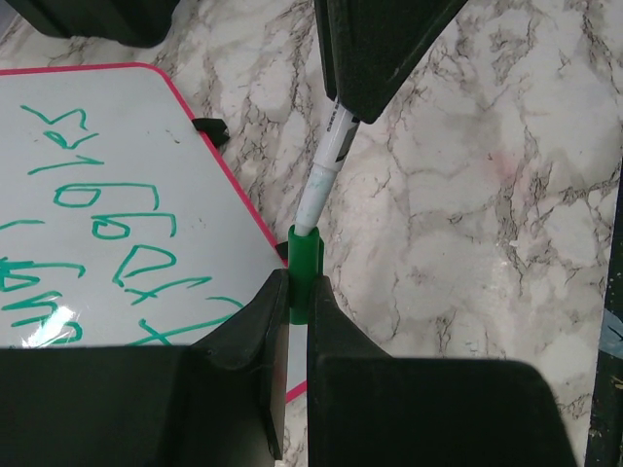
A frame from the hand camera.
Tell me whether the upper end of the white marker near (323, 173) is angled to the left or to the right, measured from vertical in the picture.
right
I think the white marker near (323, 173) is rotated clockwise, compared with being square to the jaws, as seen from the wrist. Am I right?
yes
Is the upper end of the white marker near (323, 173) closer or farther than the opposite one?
closer
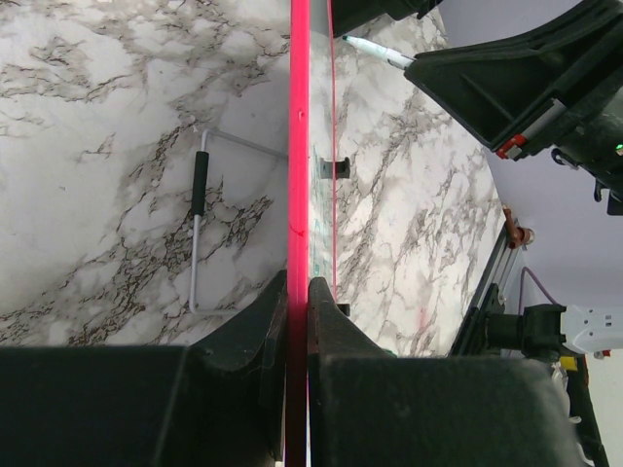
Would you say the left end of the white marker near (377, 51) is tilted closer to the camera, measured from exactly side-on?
no
